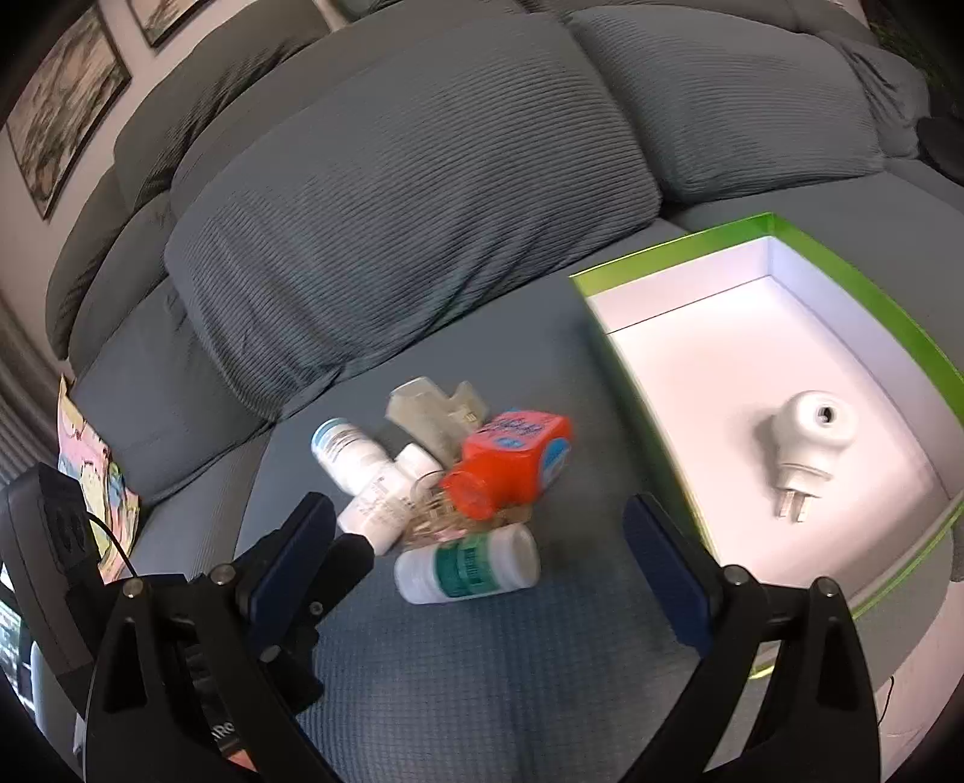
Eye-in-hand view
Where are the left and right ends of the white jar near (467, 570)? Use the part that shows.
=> (396, 583) and (537, 552)
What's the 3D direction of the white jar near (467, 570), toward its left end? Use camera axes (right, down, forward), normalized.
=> (-0.88, 0.38, 0.27)
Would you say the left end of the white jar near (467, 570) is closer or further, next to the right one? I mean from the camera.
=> Further.
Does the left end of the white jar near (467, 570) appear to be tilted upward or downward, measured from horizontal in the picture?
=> Down.
